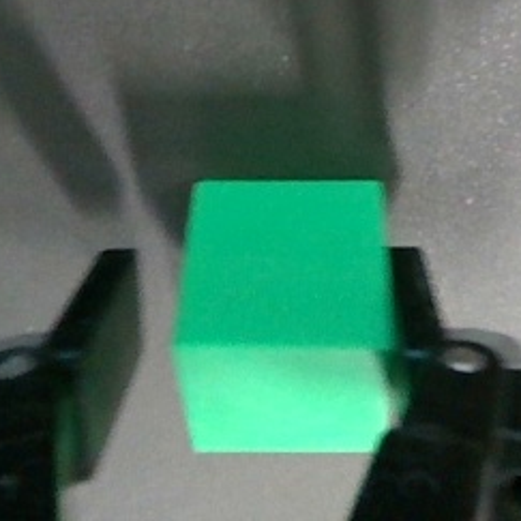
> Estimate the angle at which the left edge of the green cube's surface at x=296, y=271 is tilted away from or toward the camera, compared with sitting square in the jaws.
Toward by 2°.
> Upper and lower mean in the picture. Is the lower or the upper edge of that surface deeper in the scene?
Upper.
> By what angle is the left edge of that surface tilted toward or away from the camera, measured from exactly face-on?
0°.
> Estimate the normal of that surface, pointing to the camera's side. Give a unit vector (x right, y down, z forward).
x=-0.03, y=-0.54, z=-0.84
